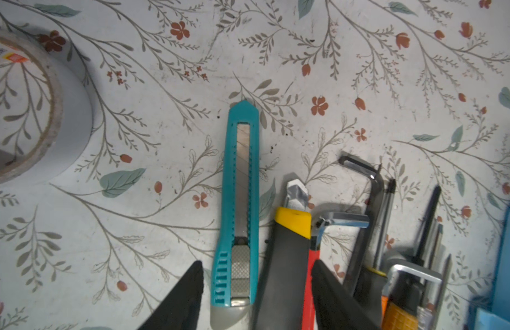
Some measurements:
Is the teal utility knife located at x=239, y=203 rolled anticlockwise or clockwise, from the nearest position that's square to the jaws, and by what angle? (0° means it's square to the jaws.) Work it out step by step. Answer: Ends: upper x=244, y=100; lower x=232, y=329
Axis, lower to upper (right, down, forward): (0.05, -1.00, 0.07)
Fingers: (0.00, -0.45, 0.89)
Result: clockwise by 4 degrees
